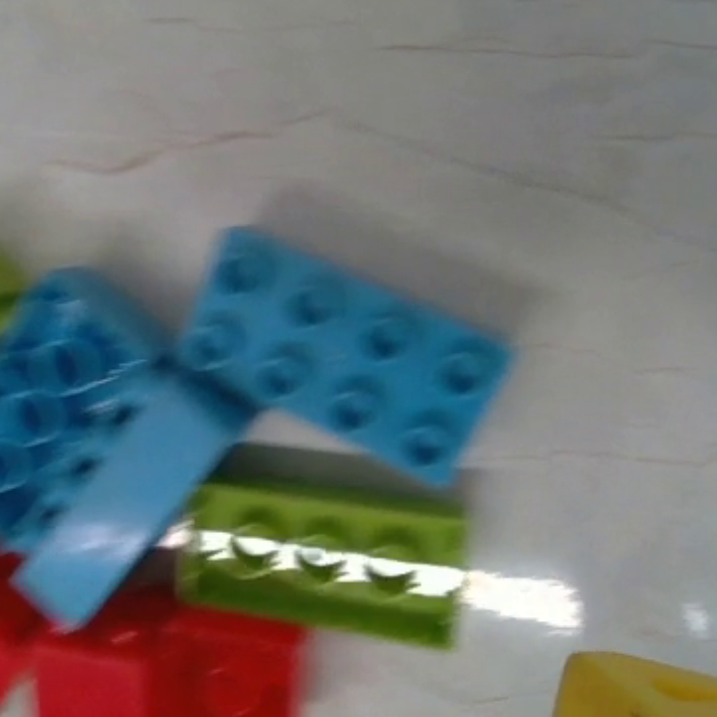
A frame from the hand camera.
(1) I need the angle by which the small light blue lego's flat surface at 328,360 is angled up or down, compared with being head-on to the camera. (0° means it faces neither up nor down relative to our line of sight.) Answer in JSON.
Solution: {"direction": "down", "degrees": 8}
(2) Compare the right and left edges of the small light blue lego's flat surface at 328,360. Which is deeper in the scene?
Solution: left
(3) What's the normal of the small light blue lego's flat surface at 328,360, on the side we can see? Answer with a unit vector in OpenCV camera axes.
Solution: x=-0.14, y=0.14, z=-0.98
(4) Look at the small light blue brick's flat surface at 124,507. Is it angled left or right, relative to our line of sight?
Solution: left
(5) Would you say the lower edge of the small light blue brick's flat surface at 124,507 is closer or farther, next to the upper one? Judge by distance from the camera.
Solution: farther
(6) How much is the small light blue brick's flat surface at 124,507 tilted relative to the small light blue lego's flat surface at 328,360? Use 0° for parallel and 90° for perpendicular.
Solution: 2°
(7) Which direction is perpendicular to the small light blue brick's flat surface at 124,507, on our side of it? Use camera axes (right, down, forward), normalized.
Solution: x=-0.14, y=0.16, z=-0.98
